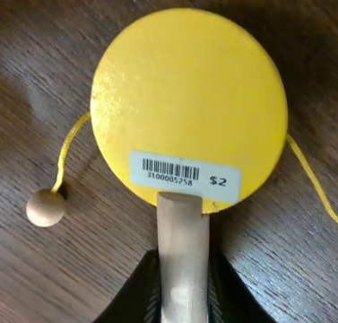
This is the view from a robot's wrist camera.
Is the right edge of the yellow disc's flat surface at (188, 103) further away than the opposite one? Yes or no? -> no
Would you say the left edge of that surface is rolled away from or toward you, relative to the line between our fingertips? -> away
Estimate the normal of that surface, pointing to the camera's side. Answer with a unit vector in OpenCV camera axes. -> (-0.28, 0.31, -0.91)
